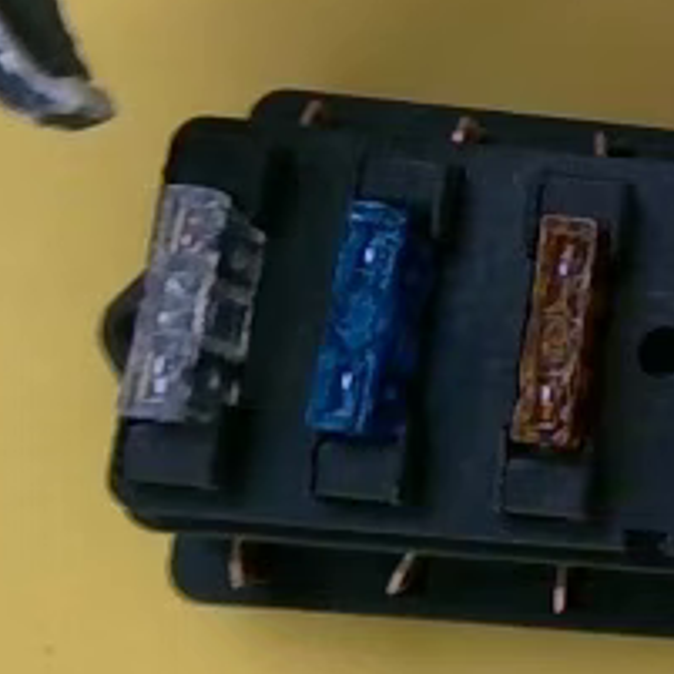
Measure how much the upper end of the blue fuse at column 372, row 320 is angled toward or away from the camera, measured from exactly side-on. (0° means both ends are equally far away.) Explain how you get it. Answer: Ends: upper column 391, row 204; lower column 352, row 438
Axis, lower to upper (right, down, forward): [0.15, -0.98, 0.14]
Result: away from the camera by 9 degrees
